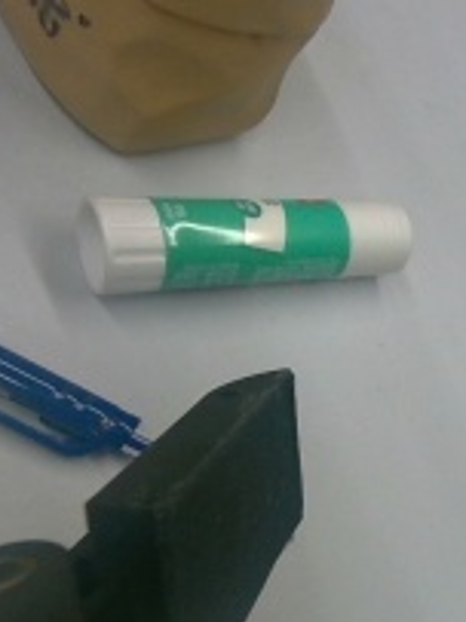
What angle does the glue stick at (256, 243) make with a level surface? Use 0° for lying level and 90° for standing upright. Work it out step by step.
Ends: right (410, 238); left (79, 249)
Axis, left to right (right, down, forward): [0.91, -0.11, 0.40]
Up: [0.33, -0.41, -0.85]
Result: 0°
